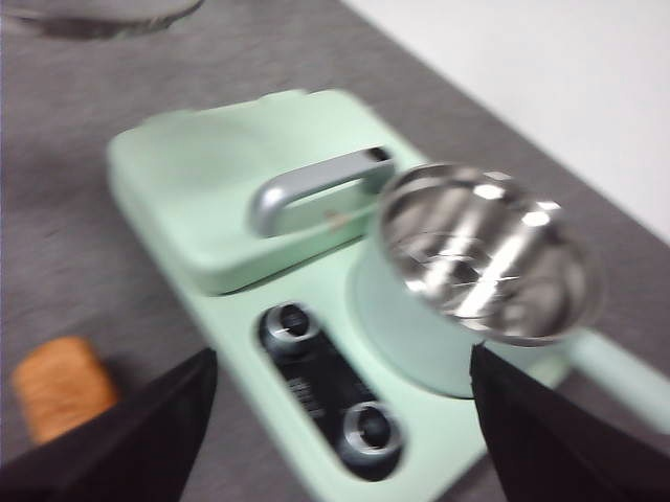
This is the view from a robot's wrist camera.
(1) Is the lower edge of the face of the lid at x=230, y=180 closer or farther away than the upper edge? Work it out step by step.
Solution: Normal (right, down, forward): x=0.21, y=-0.65, z=-0.74
Result: Closer.
